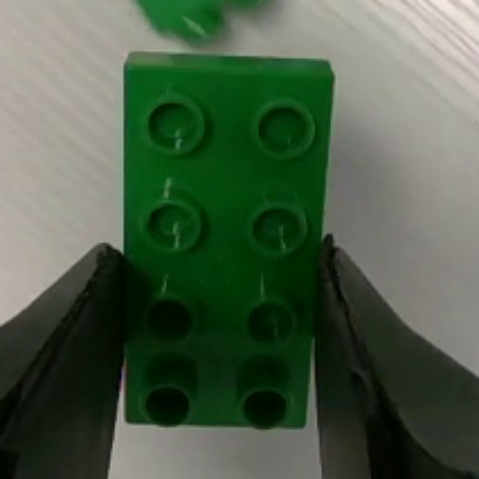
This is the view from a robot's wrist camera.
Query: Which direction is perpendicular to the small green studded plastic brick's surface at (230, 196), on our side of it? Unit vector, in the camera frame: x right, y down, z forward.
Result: (0.00, 0.32, -0.95)
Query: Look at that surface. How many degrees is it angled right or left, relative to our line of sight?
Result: 1° left
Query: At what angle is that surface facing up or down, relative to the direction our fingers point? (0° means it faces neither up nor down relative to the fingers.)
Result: 37° up
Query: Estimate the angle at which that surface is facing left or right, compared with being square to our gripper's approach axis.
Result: 2° right
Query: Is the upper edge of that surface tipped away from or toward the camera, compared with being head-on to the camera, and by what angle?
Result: 16° toward the camera
